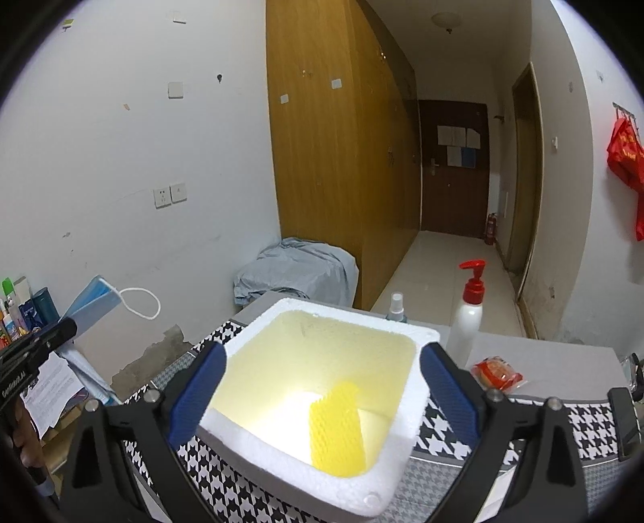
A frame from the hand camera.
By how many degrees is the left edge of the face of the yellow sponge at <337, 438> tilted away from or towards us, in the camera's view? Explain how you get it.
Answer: Normal (right, down, forward): (-0.14, -0.85, -0.50)
Result: away by 6 degrees
